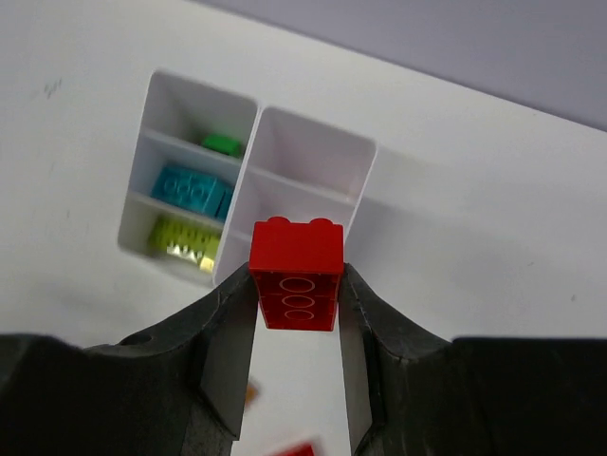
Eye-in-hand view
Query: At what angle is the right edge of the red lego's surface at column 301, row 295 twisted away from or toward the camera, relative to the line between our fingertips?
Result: 1° toward the camera
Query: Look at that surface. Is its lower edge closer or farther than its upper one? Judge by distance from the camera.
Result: Farther
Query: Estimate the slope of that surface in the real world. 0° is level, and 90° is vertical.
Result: 68°
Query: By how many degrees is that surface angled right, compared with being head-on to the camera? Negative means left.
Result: -5
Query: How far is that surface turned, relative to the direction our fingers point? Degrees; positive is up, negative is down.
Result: -4
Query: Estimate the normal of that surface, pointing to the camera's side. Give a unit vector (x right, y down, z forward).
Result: [-0.04, 0.81, -0.58]
